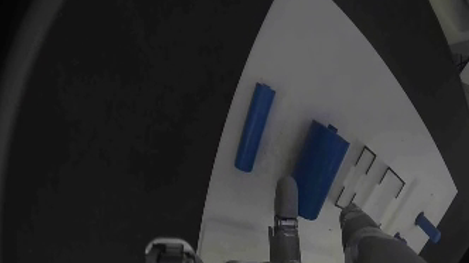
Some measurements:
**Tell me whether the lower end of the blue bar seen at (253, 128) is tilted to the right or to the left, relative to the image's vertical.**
Left

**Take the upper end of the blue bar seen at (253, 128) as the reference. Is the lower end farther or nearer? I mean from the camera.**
Farther

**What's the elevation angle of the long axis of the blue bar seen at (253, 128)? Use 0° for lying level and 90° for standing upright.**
2°

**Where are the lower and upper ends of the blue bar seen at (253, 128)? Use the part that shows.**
(241, 170) and (267, 85)

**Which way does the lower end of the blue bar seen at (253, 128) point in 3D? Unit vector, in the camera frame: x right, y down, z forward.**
(-0.29, 0.93, 0.21)

